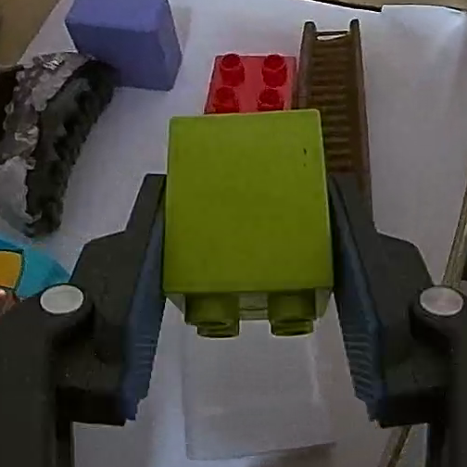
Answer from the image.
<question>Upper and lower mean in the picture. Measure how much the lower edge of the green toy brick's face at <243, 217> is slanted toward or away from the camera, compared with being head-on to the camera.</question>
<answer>15 deg toward</answer>
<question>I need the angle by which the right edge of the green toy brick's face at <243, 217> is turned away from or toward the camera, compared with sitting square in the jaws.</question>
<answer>4 deg toward</answer>
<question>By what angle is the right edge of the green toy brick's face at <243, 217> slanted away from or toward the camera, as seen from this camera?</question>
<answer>4 deg toward</answer>
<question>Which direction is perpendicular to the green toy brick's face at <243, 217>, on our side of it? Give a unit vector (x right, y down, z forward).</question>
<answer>x=-0.08, y=-0.24, z=-0.97</answer>
